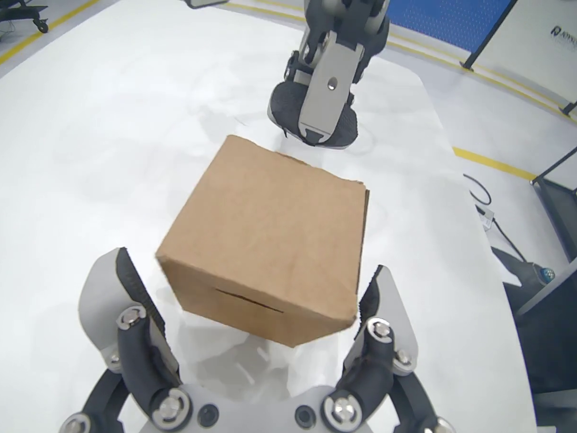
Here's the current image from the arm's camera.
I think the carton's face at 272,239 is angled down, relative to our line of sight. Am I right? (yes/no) No.
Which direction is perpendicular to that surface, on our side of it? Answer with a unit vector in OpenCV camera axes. x=0.28, y=-0.57, z=-0.78
